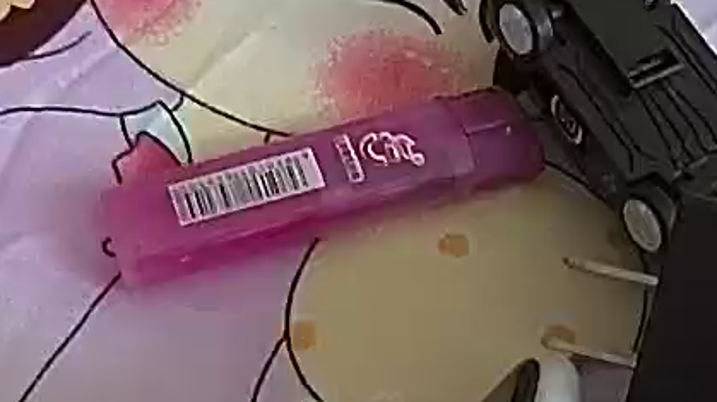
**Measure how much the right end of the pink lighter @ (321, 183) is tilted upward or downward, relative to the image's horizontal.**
16 deg upward

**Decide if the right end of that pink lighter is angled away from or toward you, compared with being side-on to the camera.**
away from me

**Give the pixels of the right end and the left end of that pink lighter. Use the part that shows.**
(535, 123) and (109, 248)

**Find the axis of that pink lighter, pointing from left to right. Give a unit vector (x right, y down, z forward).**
(0.93, -0.27, 0.26)

